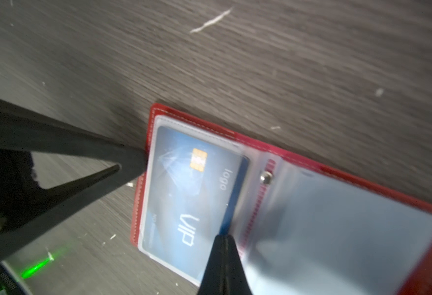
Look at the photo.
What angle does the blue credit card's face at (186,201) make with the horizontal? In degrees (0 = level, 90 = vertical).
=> 3 degrees.
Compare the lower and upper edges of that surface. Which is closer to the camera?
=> The upper edge.
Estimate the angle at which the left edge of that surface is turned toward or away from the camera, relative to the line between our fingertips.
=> Away from the camera by 18 degrees.
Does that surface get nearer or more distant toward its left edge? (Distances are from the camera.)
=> More distant.
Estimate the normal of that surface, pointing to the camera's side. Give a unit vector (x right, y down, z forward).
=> [-0.38, 0.16, -0.91]
